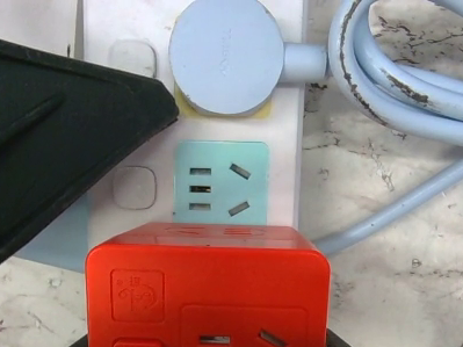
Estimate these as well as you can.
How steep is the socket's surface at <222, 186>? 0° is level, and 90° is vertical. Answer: 16 degrees
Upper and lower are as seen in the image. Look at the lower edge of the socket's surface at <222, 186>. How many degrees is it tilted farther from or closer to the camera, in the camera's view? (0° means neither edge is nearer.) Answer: 2 degrees farther
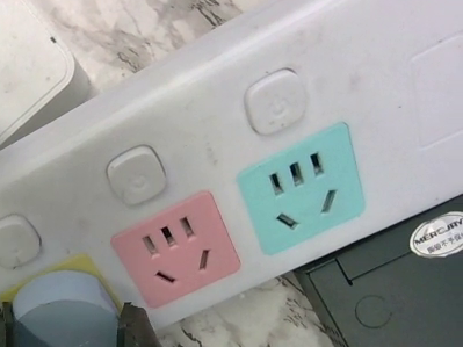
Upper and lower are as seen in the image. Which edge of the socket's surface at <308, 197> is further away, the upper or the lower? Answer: Lower
